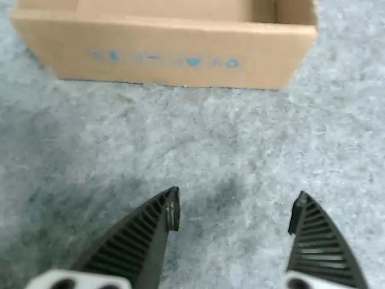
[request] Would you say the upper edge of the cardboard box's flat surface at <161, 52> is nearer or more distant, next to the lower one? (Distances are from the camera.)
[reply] nearer
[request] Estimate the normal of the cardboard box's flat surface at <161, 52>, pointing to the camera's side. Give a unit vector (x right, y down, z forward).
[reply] x=-0.06, y=0.93, z=-0.36
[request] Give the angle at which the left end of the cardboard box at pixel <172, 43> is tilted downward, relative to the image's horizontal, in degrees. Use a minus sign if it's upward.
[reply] 0
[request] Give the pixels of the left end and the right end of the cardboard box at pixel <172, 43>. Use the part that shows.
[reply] <15, 45> and <315, 42>
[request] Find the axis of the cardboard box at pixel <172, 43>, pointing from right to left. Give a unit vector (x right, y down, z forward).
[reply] x=-1.00, y=0.03, z=-0.03
